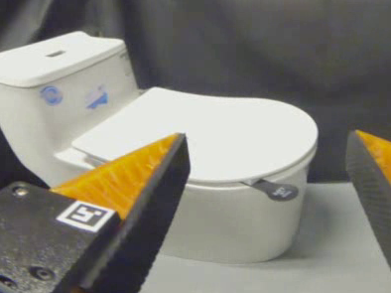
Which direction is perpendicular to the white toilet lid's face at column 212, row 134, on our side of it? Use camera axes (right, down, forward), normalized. x=-0.10, y=-0.79, z=-0.60
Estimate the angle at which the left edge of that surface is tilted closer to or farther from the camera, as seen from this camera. Farther by 7°
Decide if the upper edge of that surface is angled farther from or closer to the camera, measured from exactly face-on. Farther
